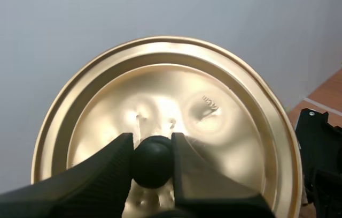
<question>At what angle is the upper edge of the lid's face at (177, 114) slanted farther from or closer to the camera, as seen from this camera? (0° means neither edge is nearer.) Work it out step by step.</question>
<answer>Normal (right, down, forward): [-0.10, -0.15, -0.98]
Result: 7° farther from the camera.</answer>
